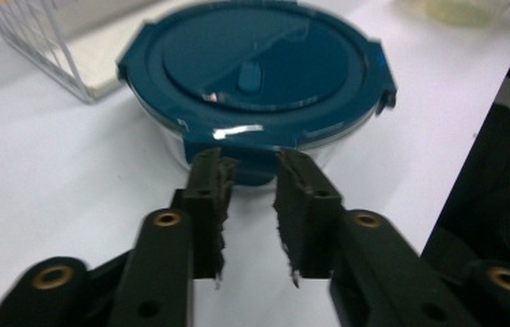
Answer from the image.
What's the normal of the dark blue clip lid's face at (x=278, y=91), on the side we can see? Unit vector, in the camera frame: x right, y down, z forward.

(0.09, -0.61, -0.78)

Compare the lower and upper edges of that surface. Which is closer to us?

lower

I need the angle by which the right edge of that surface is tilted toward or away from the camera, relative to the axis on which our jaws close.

0 degrees

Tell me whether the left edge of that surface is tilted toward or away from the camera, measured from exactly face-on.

toward

